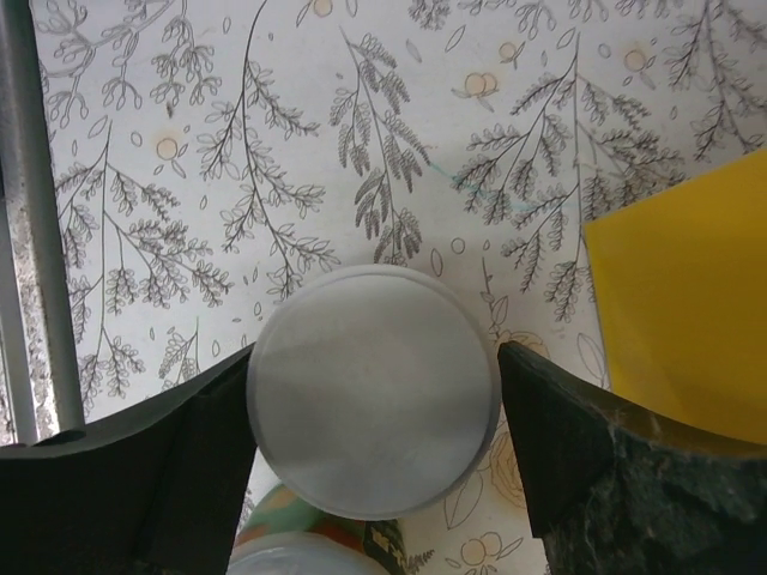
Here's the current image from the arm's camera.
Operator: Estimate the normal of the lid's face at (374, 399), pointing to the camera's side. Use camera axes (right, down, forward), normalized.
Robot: (-0.01, 0.04, -1.00)
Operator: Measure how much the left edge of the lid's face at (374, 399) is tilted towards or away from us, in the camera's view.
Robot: away by 2°
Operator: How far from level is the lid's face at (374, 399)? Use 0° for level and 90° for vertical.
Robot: 6°
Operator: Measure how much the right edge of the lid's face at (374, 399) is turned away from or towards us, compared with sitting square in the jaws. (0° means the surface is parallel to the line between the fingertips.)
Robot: away by 1°
